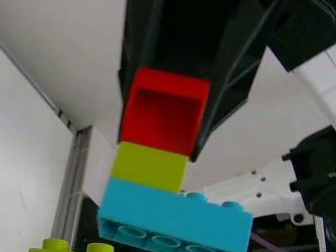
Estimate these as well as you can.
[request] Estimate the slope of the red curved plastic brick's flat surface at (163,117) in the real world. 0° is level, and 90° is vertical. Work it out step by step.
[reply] Normal (right, down, forward): x=-0.05, y=0.06, z=-1.00
Up: x=0.88, y=-0.38, z=-0.27
Result: 78 degrees
